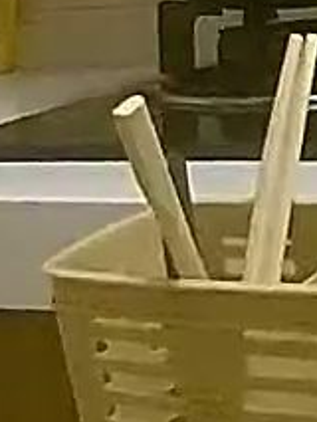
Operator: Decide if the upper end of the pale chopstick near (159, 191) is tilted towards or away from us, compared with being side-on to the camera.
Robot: Towards
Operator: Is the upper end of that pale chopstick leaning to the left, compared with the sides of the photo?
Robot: Yes
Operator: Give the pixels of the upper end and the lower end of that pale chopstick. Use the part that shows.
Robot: (125, 97) and (195, 284)
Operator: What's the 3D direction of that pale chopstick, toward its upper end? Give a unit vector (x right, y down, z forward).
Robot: [-0.29, -0.72, -0.63]
